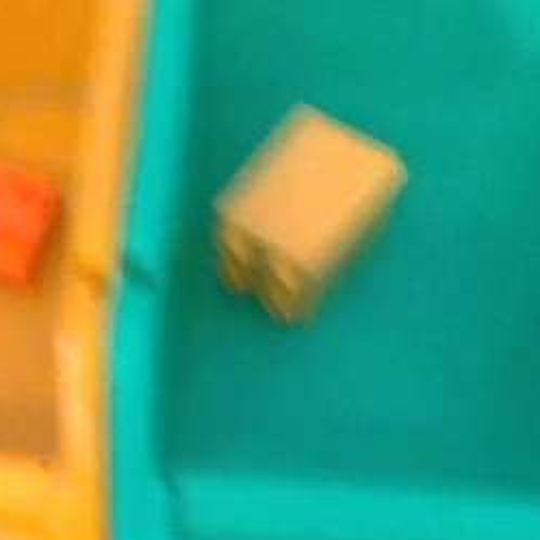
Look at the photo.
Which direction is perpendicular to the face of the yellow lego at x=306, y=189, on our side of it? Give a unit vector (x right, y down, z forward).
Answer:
[0.05, -0.47, -0.88]
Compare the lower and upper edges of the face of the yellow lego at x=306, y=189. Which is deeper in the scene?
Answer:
Upper.
